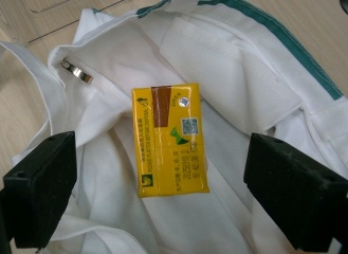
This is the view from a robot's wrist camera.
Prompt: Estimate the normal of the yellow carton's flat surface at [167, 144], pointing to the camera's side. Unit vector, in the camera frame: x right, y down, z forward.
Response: [0.12, -0.14, -0.98]

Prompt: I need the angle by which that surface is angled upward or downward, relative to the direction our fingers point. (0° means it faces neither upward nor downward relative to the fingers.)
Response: up by 25°

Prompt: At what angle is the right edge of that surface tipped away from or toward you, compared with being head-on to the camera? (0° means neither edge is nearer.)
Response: away by 5°

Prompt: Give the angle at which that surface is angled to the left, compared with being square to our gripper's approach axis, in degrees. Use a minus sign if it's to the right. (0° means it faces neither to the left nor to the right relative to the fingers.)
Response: 2

